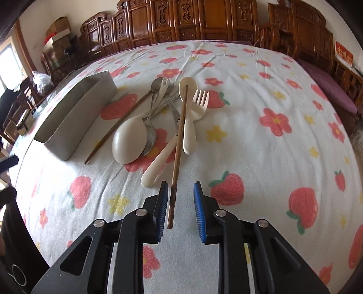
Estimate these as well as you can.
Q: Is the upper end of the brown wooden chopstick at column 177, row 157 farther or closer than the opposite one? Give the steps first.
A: Ends: upper column 186, row 85; lower column 169, row 229
Axis, lower to upper (right, down, forward): [0.10, -0.84, 0.53]
Result: Farther
